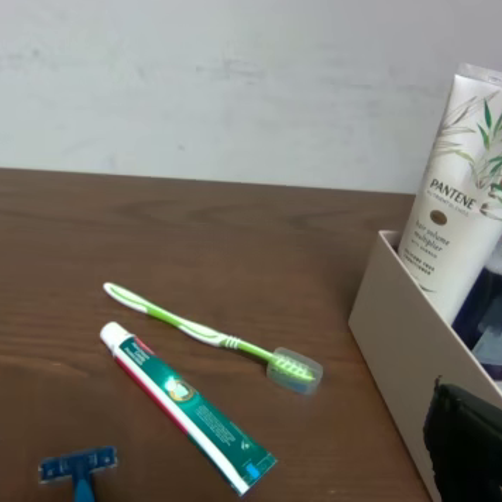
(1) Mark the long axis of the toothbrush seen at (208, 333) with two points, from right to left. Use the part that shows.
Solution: (319, 379) and (101, 289)
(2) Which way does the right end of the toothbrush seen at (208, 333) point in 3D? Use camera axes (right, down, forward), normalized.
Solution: x=0.91, y=0.29, z=-0.31
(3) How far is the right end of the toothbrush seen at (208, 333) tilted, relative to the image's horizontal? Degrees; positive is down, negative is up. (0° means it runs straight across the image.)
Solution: 23
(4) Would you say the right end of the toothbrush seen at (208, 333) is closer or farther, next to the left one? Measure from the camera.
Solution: Closer
